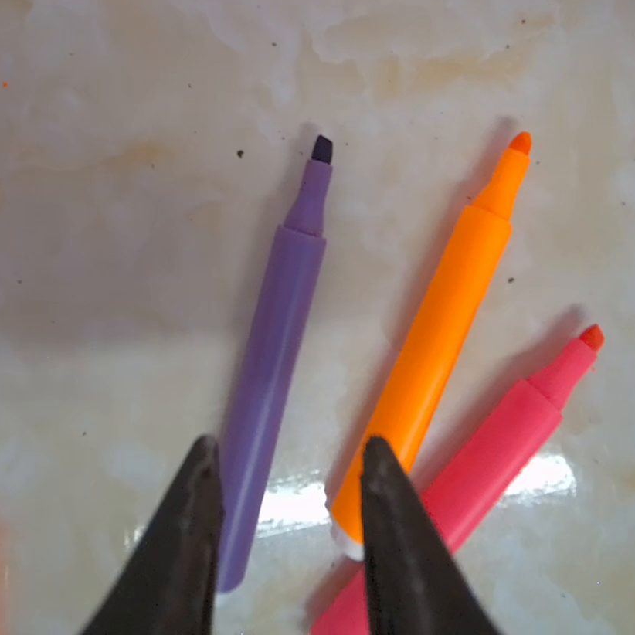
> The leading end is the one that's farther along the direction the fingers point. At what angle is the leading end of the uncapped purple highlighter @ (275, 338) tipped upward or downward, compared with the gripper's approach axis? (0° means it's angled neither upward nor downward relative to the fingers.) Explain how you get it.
Ends: upper (324, 136); lower (213, 591)
Axis, lower to upper (right, down, forward): [0.26, -0.95, -0.17]
Fingers: [-0.06, -0.66, 0.75]
Result: Up by 60°.
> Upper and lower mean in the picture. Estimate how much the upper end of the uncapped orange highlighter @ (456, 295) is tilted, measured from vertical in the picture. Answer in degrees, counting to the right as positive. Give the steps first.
Ends: upper (525, 132); lower (383, 465)
Result: 23
